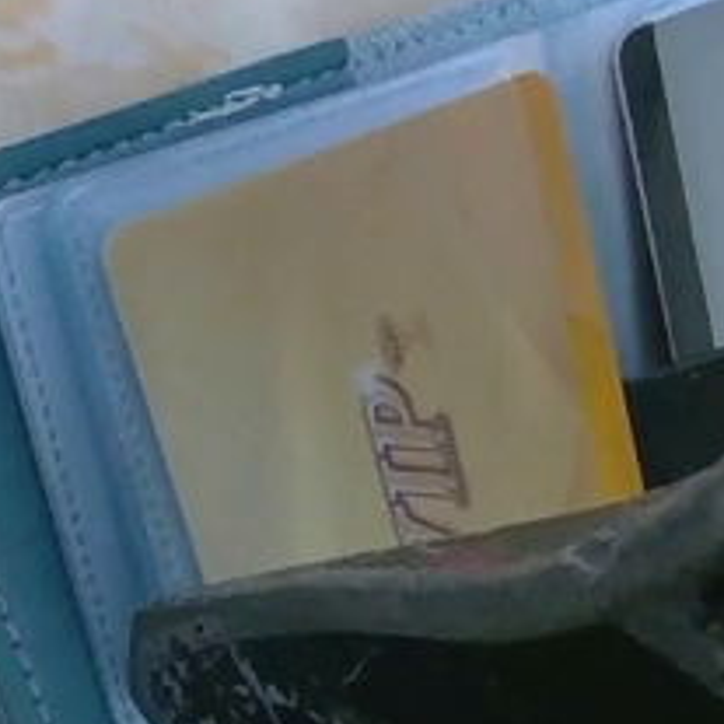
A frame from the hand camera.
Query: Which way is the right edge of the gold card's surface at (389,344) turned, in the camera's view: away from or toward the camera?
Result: away from the camera
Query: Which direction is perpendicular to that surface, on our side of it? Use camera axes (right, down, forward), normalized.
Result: [0.52, -0.09, -0.85]
